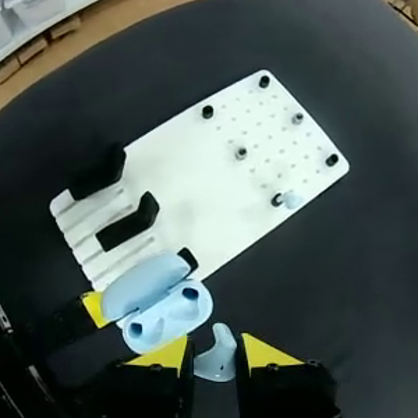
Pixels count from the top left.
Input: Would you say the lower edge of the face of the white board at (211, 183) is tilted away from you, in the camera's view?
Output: no
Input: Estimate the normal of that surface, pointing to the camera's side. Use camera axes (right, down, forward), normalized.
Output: [0.01, -0.23, -0.97]
